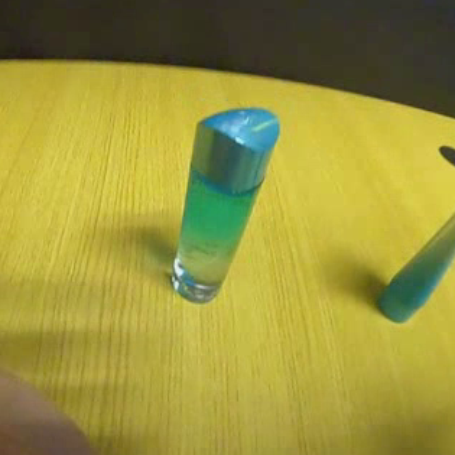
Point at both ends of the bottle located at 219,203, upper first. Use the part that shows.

241,104 and 194,301

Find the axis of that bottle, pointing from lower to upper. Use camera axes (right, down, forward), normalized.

x=0.18, y=-0.71, z=-0.68

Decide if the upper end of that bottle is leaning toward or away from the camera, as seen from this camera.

toward the camera

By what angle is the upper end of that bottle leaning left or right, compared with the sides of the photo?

right by 13 degrees

